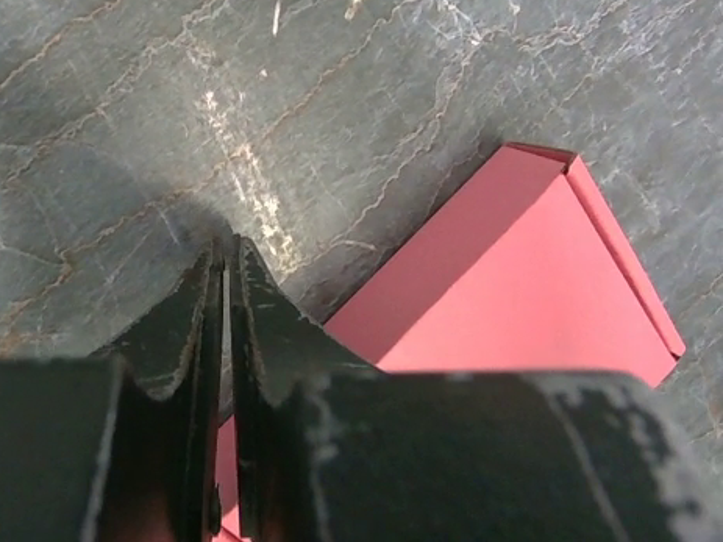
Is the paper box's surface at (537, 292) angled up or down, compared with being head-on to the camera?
Down

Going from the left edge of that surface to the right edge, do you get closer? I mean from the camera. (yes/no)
No

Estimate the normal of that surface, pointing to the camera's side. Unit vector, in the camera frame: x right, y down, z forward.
(0.49, 0.34, -0.80)

